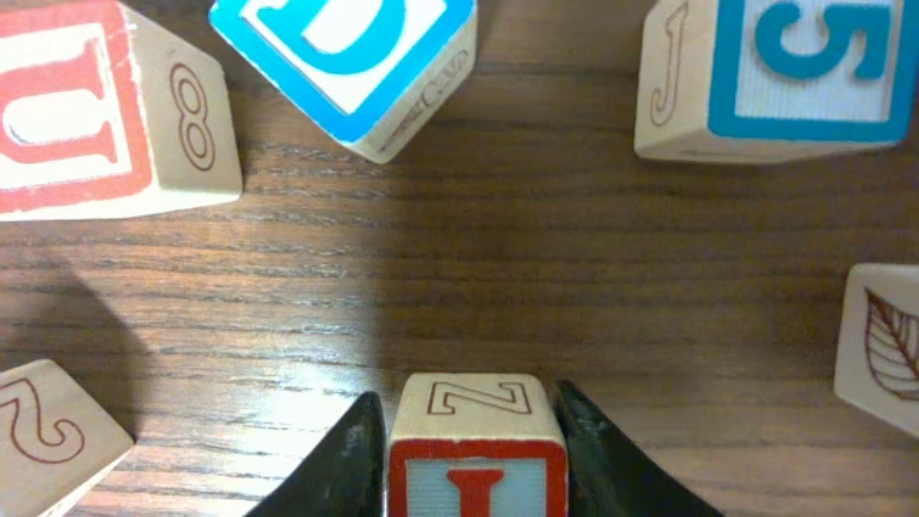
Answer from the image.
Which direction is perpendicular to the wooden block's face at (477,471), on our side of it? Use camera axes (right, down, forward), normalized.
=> [0.02, 0.01, -1.00]
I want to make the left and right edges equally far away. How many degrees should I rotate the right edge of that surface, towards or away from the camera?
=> Turn it towards the camera by 3 deg.
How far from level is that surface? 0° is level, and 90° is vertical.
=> 5 deg.
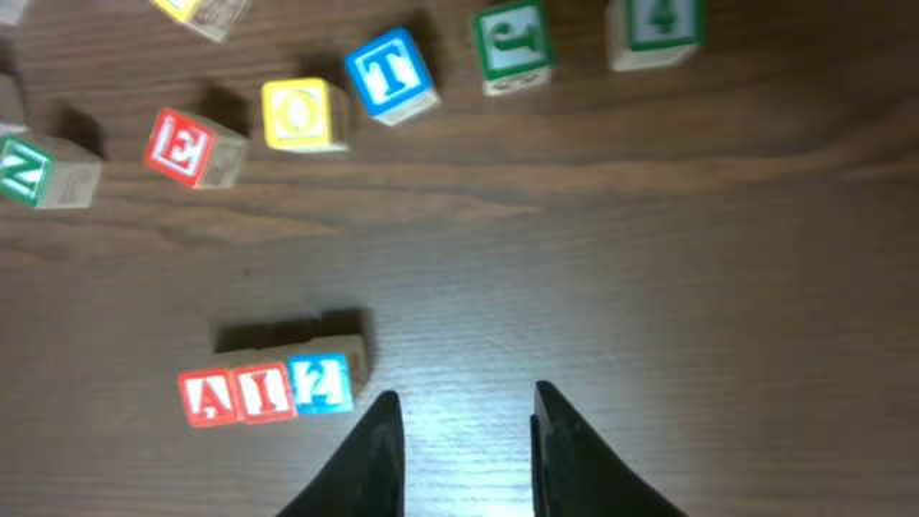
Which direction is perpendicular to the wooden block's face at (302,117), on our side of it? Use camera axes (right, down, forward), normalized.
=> [-0.10, 0.15, -0.98]
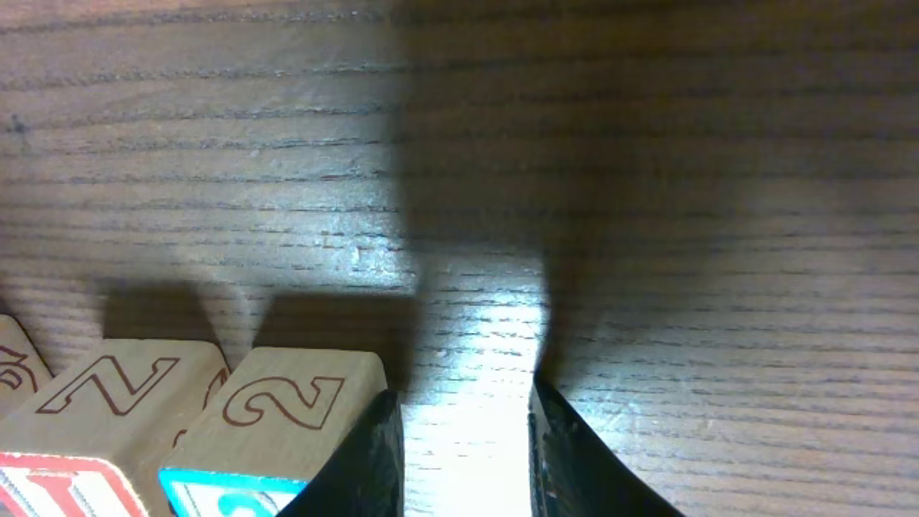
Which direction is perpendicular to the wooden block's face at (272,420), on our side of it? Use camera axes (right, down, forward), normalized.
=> [-0.04, -0.83, -0.56]
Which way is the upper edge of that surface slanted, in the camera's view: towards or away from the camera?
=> Away.
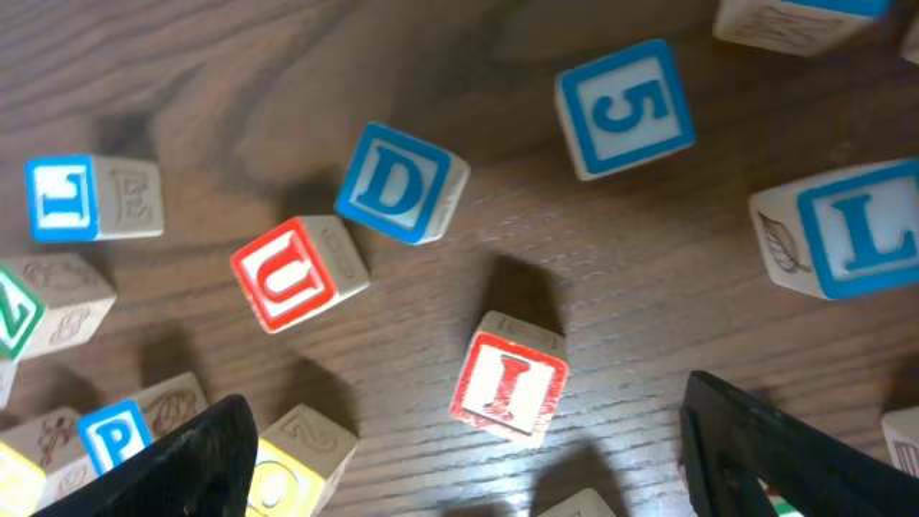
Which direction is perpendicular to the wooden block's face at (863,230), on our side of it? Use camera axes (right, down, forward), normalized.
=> [-0.19, 0.08, -0.98]
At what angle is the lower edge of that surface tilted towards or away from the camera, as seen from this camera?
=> Away by 2 deg.
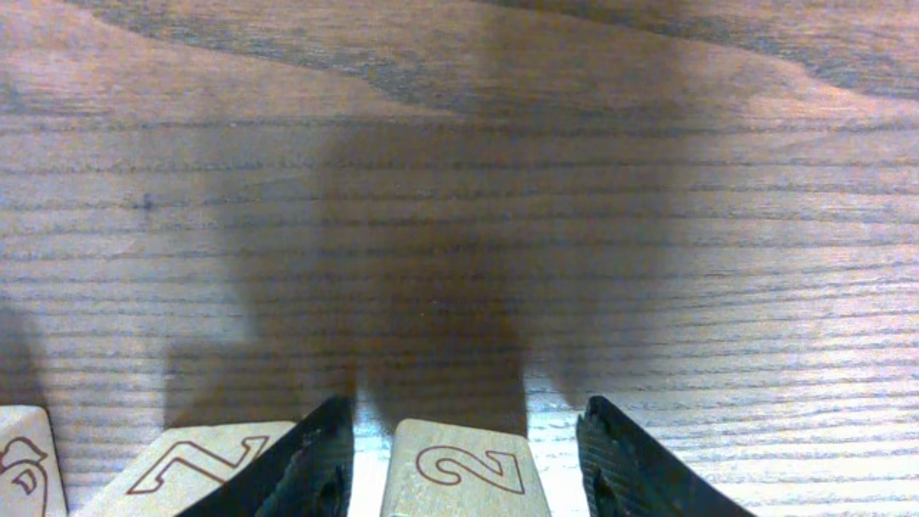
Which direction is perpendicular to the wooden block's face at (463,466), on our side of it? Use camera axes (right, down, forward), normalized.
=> [0.14, -0.97, -0.18]
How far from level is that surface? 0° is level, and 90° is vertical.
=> 90 deg.
